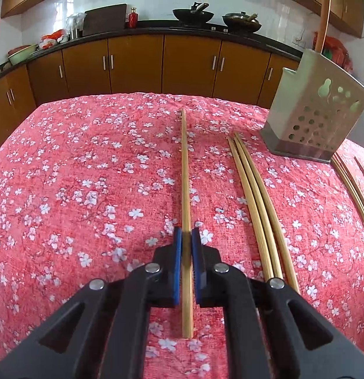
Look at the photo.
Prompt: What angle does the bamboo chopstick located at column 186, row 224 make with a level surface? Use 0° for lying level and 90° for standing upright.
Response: 1°

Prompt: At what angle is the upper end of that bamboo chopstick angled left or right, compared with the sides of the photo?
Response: Left by 1°

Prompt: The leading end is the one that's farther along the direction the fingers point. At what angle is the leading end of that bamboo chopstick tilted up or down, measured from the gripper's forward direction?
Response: Up by 35°

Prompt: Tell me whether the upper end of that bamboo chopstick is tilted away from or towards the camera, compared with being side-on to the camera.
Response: Away from the camera

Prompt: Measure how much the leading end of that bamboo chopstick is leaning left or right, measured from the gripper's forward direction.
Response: Left by 1°

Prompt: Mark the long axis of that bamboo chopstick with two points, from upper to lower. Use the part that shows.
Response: column 183, row 109 and column 188, row 338

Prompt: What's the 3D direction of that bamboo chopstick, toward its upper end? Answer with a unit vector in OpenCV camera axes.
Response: x=0.00, y=-0.77, z=0.64

